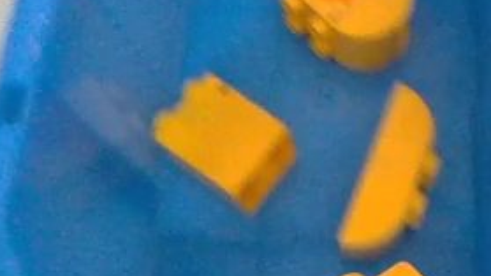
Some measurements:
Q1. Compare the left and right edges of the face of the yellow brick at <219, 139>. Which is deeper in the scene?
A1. left

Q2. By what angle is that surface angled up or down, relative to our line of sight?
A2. up by 21°

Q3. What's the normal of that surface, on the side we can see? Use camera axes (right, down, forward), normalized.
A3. (-0.16, -0.36, -0.92)

